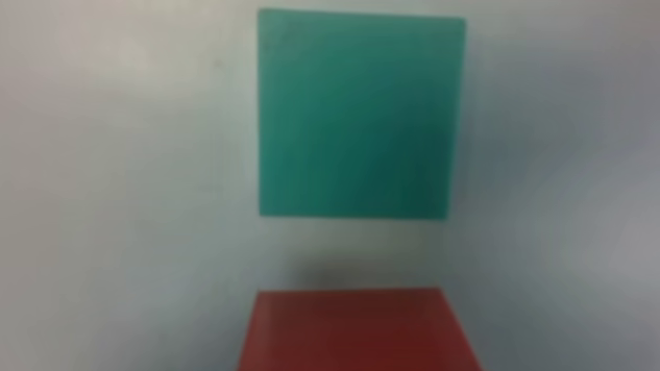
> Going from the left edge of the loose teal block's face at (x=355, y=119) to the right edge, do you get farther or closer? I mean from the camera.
Farther.
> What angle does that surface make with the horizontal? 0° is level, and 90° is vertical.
0°.
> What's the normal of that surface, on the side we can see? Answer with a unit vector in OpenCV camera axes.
[0.11, 0.19, -0.98]
